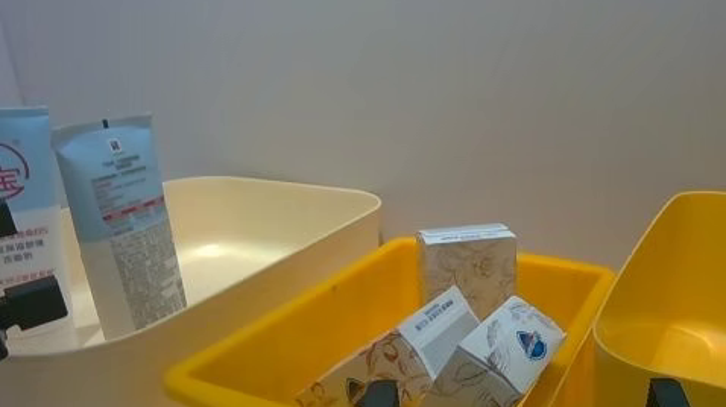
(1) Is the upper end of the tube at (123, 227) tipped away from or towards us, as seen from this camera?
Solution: Towards.
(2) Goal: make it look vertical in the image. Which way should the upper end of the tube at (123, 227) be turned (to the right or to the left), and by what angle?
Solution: Turn it right by 13°.
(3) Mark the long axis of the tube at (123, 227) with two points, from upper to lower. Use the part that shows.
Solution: (98, 117) and (146, 331)
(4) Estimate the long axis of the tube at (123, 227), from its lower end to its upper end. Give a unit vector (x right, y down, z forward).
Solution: (-0.03, -0.95, -0.30)
